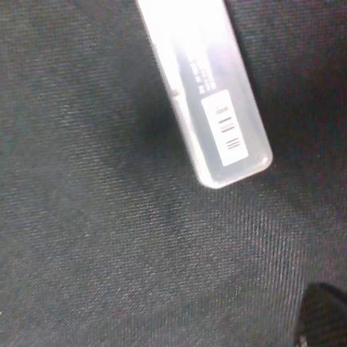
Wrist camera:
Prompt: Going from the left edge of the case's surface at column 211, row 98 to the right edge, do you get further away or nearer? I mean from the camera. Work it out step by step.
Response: Normal (right, down, forward): (0.23, 0.22, -0.95)
Result: further away

